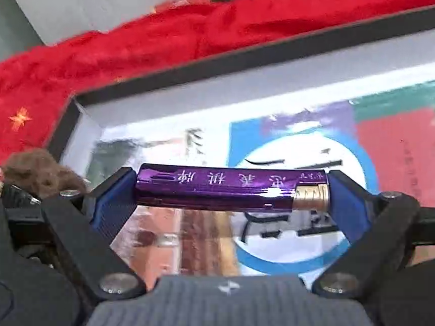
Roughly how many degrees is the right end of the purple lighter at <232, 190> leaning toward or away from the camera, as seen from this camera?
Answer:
Toward the camera by 1 deg.
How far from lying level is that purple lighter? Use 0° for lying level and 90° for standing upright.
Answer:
21 deg.
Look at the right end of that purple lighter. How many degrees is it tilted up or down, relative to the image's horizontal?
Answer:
Down by 2 deg.
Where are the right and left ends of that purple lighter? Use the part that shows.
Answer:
<329, 191> and <135, 183>
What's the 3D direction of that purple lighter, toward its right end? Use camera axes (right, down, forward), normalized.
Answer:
(1.00, 0.04, -0.06)
